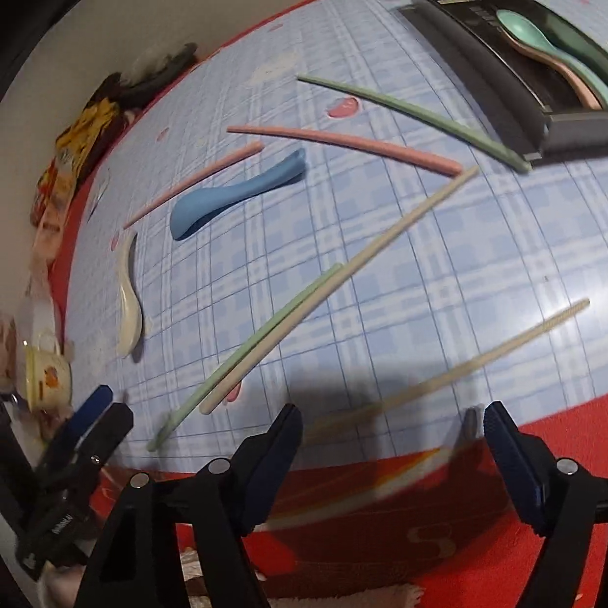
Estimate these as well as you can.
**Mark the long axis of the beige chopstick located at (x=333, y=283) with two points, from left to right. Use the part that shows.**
(x=201, y=412) and (x=478, y=167)

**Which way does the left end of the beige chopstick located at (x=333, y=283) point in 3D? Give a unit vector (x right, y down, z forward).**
x=-0.71, y=0.65, z=0.29

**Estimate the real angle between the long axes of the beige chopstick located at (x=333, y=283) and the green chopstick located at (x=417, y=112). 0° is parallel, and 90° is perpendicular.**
80°

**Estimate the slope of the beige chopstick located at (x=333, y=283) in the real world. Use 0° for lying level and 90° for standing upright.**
1°

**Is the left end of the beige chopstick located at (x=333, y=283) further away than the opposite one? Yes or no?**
yes

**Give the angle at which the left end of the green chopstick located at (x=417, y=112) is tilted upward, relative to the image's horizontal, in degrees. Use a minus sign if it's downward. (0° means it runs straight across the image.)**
22

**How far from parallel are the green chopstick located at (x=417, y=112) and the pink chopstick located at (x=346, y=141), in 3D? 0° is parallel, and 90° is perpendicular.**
13°

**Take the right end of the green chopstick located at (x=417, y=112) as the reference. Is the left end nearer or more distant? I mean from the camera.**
more distant

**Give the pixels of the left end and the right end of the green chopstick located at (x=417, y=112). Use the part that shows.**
(x=296, y=77) and (x=530, y=170)

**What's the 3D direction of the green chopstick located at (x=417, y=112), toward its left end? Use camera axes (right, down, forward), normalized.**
x=-0.61, y=-0.61, z=0.51

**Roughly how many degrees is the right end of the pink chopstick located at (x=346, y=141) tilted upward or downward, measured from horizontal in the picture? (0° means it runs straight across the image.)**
10° down

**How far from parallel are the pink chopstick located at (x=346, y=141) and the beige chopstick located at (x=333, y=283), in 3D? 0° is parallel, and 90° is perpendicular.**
66°

